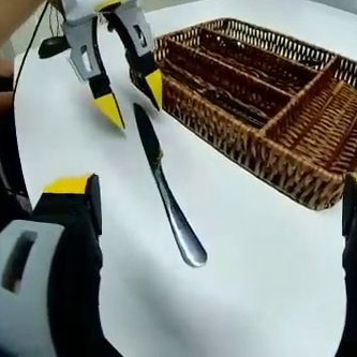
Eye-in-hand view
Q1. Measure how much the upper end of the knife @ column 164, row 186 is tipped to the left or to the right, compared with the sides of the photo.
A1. 20 deg left

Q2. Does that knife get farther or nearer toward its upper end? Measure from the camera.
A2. farther

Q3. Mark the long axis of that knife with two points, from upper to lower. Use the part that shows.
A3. column 139, row 102 and column 198, row 267

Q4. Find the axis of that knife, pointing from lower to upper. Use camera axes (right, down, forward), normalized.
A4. x=-0.30, y=-0.78, z=0.55

